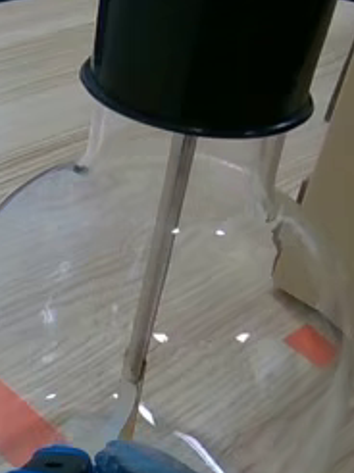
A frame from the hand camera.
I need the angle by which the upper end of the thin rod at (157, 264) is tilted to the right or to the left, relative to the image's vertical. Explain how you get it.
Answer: Ends: upper (185, 134); lower (130, 384)
Result: right by 13°
